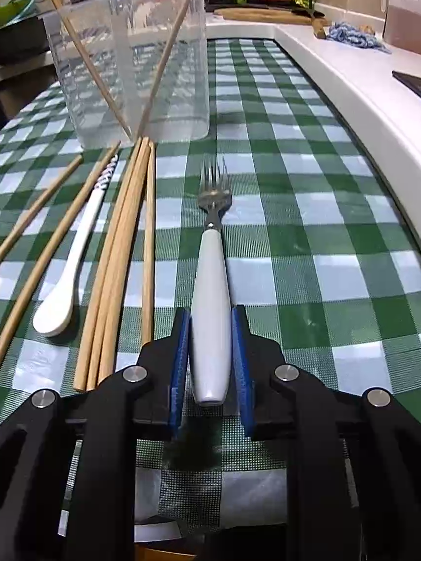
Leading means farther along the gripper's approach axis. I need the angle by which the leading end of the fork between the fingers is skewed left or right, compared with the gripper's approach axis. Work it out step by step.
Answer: Ends: upper <215, 160>; lower <210, 404>
Axis, lower to upper (right, down, forward): [0.02, -0.68, 0.73]
Fingers: [-0.01, -0.37, 0.93]
Result: 1° right.
